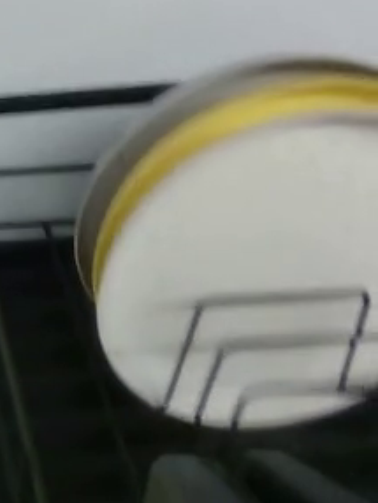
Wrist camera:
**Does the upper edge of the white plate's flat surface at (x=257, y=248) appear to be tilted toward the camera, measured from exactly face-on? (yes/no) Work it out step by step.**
Normal (right, down, forward): [0.29, 0.51, -0.81]
Result: Yes

